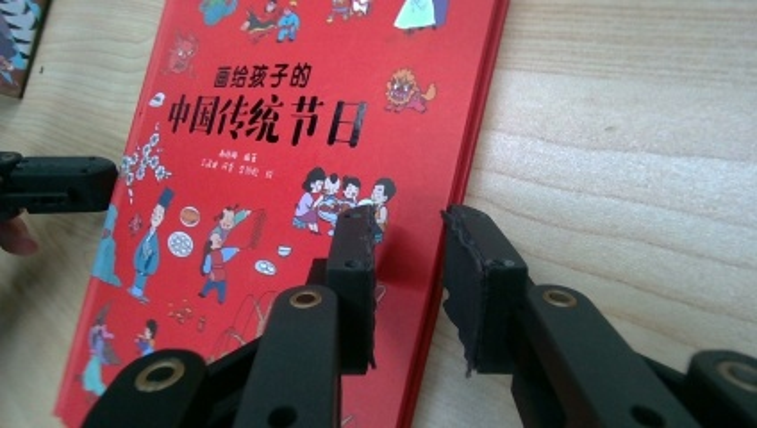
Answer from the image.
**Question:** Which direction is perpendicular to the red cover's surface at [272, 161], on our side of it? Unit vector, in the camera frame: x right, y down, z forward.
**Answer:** x=-0.45, y=-0.15, z=-0.88

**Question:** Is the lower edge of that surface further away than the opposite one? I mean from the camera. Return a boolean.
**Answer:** false

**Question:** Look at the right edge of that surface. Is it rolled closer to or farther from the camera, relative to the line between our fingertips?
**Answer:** closer

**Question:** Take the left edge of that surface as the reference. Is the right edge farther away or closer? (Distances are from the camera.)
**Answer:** closer

